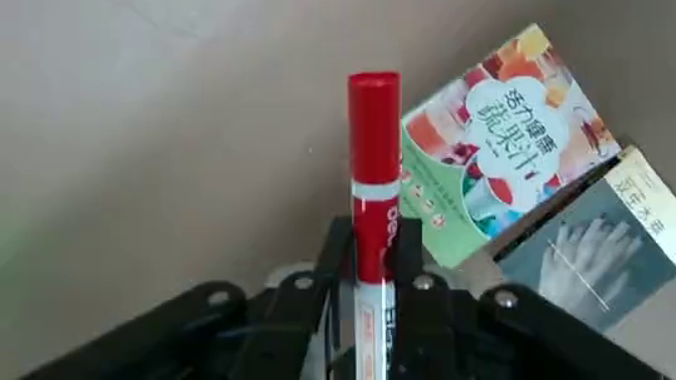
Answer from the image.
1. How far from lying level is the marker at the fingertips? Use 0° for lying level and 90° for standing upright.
5 deg
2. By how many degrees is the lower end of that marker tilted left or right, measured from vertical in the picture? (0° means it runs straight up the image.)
0 deg
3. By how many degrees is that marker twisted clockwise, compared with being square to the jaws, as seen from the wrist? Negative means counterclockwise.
2
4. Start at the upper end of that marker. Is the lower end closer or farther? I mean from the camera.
farther
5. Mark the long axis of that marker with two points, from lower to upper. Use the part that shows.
(373,379) and (375,72)
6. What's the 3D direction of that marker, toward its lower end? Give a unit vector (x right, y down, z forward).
[0.02, 0.89, 0.45]
